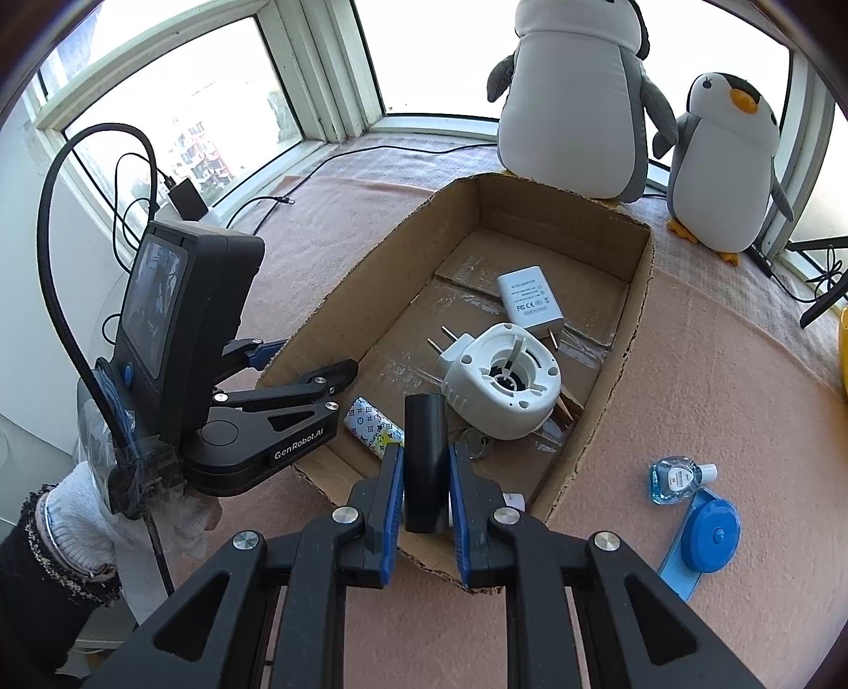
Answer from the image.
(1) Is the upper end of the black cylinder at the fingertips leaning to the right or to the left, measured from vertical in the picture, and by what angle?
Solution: 0 degrees
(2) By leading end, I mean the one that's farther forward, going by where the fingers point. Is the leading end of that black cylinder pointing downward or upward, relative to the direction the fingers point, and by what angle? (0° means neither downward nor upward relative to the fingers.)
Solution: up by 57 degrees
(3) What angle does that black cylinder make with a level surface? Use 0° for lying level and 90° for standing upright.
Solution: 11 degrees
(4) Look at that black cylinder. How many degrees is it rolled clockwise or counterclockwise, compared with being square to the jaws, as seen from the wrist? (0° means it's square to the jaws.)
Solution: 0 degrees
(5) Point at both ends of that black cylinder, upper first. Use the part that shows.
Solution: (427, 393) and (426, 533)
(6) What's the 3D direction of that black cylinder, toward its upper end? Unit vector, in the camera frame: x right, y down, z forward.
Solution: x=0.01, y=-0.93, z=0.37
